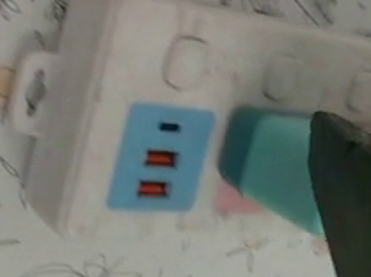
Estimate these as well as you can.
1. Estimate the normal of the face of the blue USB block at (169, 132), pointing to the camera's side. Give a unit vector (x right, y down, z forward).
x=0.58, y=0.34, z=-0.74
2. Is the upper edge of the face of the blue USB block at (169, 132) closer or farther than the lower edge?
Closer.
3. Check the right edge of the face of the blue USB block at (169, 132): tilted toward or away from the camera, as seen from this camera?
Away from the camera.
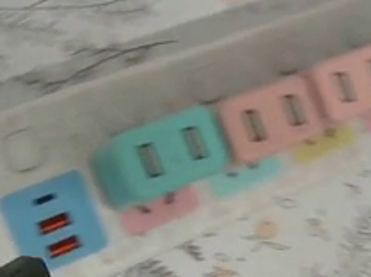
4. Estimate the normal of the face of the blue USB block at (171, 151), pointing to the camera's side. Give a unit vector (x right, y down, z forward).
x=0.29, y=-0.17, z=-0.94
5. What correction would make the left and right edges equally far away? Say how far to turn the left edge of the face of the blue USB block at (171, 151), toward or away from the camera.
Turn it 16° away from the camera.
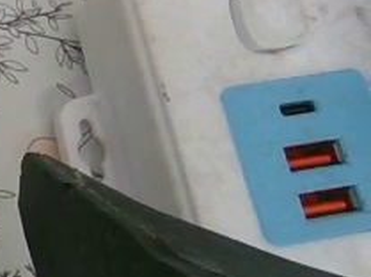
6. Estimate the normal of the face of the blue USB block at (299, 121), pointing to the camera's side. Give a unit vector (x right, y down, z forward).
x=0.49, y=-0.17, z=-0.85
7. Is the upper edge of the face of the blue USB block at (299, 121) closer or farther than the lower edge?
Farther.
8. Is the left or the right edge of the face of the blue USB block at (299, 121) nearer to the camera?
The left edge.
